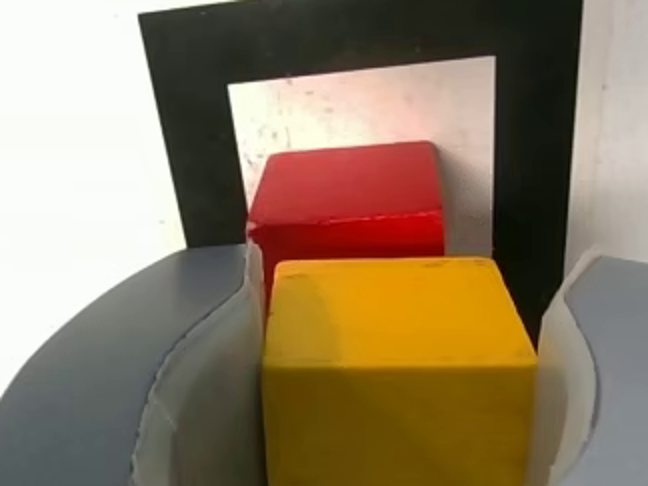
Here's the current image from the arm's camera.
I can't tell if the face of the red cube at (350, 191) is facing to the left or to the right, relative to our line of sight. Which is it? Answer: To the left
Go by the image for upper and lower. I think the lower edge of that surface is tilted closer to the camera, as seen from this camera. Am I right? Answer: Yes
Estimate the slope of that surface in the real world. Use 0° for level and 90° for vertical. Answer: 90 degrees
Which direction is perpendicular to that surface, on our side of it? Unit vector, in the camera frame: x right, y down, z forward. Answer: (-0.09, -0.88, -0.46)
